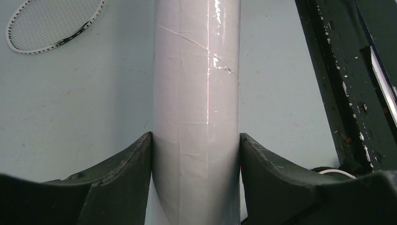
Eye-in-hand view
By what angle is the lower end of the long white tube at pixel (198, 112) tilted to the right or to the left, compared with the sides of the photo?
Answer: 1 degree to the left
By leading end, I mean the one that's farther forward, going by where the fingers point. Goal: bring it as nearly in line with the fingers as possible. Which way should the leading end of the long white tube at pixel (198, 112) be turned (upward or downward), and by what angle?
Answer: Turn it 30 degrees downward
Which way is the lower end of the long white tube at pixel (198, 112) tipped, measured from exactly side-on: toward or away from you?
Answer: Toward me
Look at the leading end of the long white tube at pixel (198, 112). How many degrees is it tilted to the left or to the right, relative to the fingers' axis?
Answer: 1 degree to the right
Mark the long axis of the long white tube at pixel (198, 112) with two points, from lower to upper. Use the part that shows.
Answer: (197, 224) and (199, 0)
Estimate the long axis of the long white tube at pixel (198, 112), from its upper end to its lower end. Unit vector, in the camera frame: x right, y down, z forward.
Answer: (-0.01, 0.98, -0.18)
